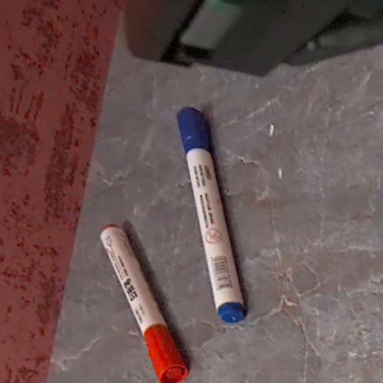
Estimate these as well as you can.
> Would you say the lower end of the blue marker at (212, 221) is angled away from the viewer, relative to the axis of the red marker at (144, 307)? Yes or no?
Yes
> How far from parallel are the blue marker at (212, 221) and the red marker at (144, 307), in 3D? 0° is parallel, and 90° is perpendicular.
18°
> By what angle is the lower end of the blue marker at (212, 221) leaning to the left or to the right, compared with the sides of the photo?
To the right by 12°
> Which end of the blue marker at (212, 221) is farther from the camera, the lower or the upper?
The upper end
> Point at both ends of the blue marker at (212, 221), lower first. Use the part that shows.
(233, 323) and (189, 107)
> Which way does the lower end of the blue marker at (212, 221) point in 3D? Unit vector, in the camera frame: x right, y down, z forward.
x=0.09, y=0.74, z=-0.66
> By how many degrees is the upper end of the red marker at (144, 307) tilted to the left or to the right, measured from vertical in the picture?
To the left by 24°
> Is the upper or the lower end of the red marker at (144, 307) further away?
The upper end
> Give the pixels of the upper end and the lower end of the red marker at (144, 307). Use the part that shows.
(108, 225) and (177, 382)
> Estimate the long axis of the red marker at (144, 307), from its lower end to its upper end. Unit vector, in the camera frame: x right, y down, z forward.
x=-0.27, y=-0.52, z=0.81
